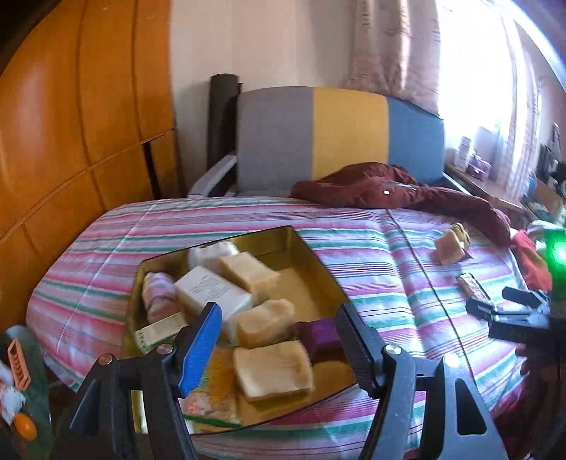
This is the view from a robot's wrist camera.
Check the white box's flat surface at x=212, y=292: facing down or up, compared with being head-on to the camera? Up
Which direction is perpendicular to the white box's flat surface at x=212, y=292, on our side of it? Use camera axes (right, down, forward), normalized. x=0.04, y=-0.86, z=-0.51
